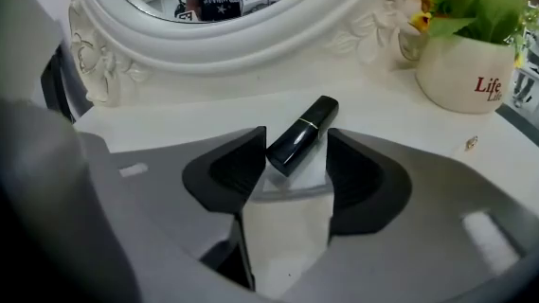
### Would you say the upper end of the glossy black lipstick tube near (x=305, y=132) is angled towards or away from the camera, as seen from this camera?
Away from the camera

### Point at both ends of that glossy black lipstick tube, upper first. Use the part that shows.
(x=333, y=98) and (x=274, y=166)

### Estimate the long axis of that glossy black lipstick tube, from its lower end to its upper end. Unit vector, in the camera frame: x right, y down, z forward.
x=0.70, y=-0.68, z=0.20

